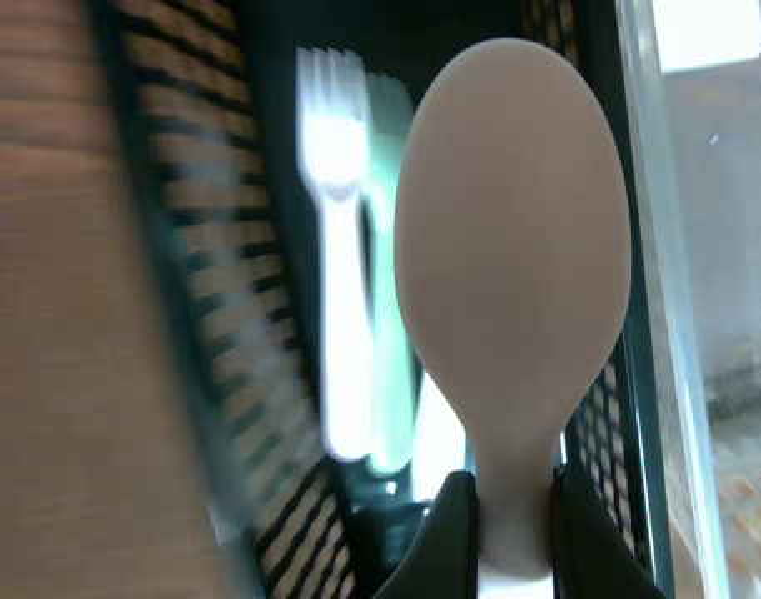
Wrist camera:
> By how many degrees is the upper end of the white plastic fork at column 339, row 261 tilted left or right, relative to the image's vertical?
left by 3°
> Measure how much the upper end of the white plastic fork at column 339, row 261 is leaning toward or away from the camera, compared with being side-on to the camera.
toward by 5°
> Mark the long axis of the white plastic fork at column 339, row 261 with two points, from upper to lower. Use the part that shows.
column 328, row 50 and column 351, row 460
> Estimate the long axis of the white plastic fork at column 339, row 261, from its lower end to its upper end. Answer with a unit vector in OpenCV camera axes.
x=-0.04, y=-0.99, z=-0.14
